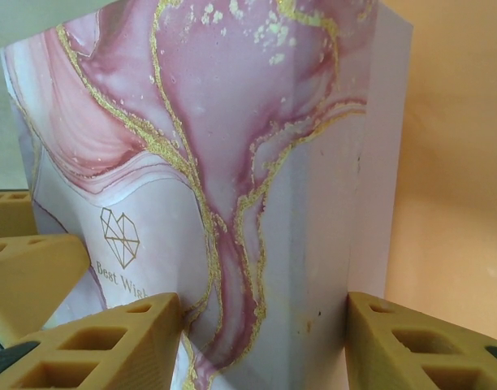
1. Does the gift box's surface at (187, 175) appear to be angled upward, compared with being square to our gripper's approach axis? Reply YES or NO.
YES
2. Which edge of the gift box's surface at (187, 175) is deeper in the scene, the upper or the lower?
The lower edge.
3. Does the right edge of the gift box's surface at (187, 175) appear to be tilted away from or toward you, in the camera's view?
Toward me.
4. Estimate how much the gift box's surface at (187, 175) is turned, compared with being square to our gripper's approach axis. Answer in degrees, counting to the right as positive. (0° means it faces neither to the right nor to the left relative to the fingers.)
-37
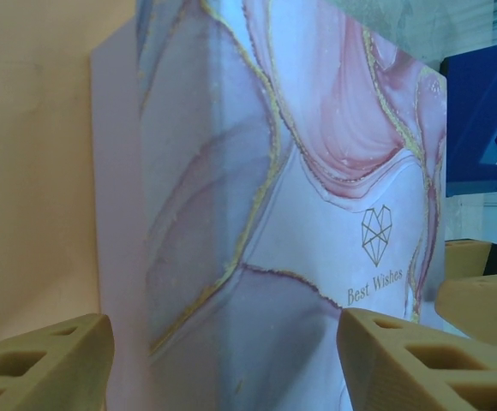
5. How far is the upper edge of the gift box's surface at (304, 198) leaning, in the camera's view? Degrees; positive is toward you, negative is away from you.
1
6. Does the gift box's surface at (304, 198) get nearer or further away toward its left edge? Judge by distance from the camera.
Nearer.
